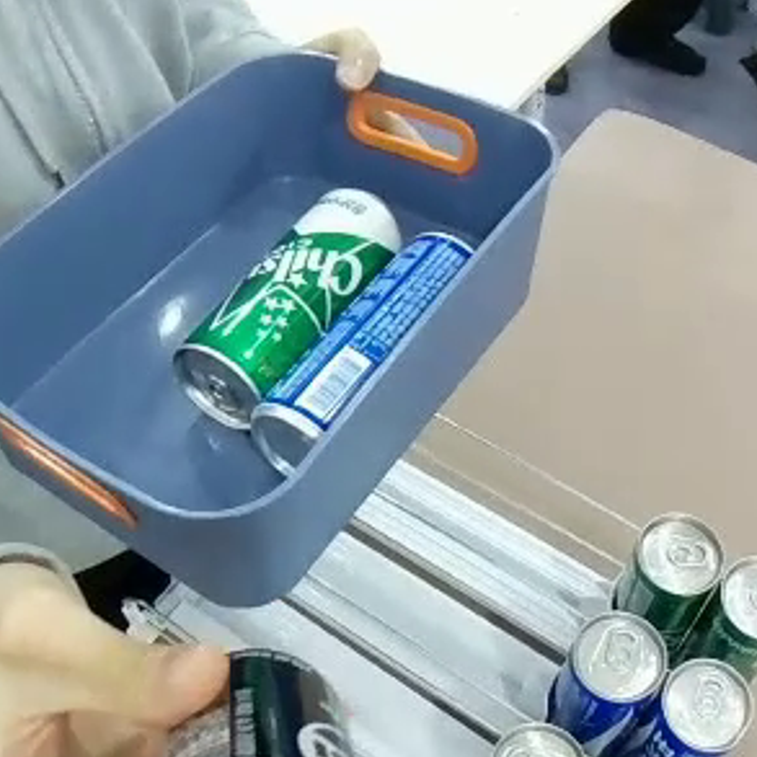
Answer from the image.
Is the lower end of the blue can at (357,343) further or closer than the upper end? Closer.
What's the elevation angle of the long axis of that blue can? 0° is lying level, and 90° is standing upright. 2°.
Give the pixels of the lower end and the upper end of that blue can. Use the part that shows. (261,454) and (454,232)
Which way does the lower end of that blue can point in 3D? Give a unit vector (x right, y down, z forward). x=-0.53, y=0.65, z=-0.55
